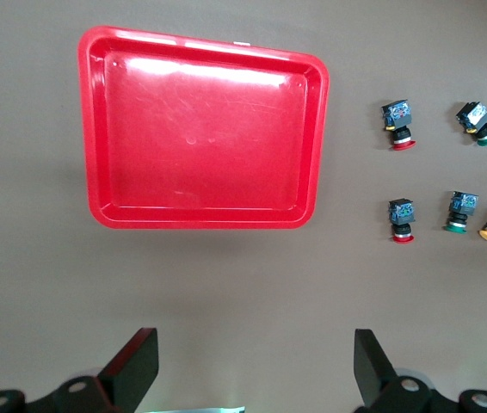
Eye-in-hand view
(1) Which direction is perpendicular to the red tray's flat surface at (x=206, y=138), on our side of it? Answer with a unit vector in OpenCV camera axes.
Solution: (0.15, 0.28, -0.95)
